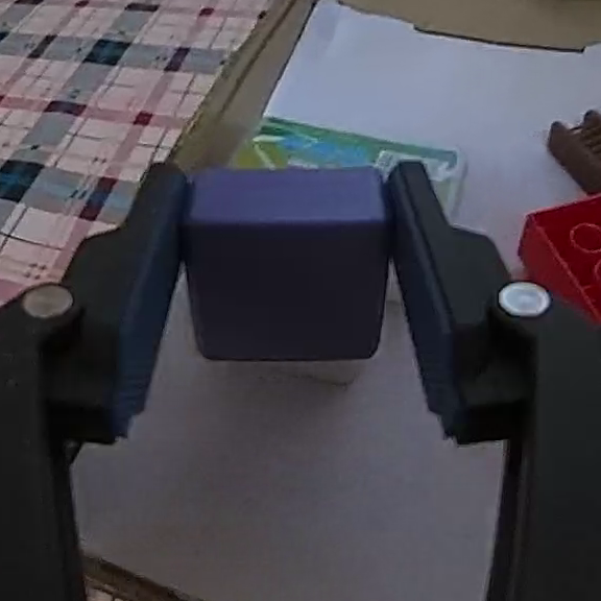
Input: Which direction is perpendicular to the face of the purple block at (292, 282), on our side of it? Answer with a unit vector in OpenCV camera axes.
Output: [-0.01, 0.76, -0.66]
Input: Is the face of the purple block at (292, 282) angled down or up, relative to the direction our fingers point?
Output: Down.
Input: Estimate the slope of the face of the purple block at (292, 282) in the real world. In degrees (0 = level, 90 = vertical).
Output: 87°.
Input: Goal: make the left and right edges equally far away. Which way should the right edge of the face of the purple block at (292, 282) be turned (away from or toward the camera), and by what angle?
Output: Turn it 1° away from the camera.
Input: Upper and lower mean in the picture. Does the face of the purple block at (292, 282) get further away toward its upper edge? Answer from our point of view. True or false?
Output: False.
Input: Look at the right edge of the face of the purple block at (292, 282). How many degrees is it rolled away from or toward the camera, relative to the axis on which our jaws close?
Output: 2° toward the camera.
